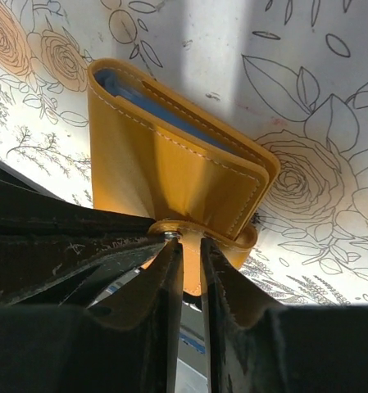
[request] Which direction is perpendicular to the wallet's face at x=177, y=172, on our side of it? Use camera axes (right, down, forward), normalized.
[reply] x=-0.43, y=0.64, z=-0.63
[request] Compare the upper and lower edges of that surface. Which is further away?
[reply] the lower edge
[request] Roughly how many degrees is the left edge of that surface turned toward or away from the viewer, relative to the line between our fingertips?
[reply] 25° away from the viewer
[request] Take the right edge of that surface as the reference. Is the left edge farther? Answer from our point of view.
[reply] yes
